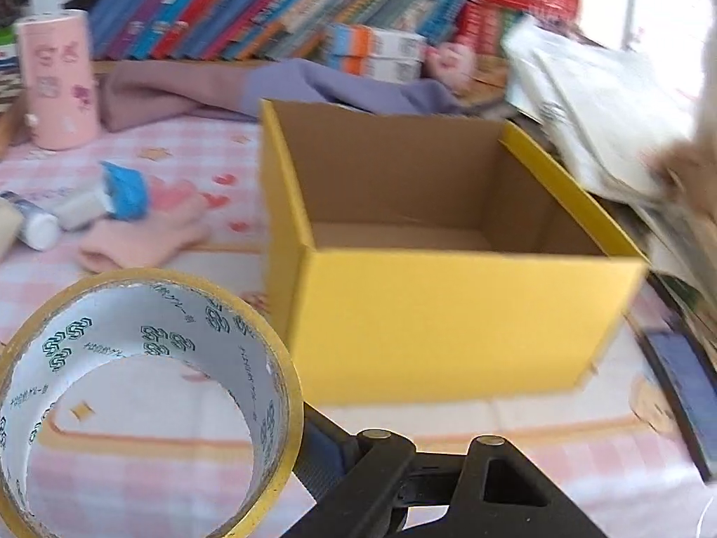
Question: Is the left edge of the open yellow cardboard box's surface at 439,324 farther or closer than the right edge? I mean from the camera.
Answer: closer

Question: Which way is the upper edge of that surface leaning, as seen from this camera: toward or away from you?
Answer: toward

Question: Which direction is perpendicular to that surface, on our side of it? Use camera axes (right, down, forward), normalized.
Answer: x=0.24, y=0.60, z=-0.76

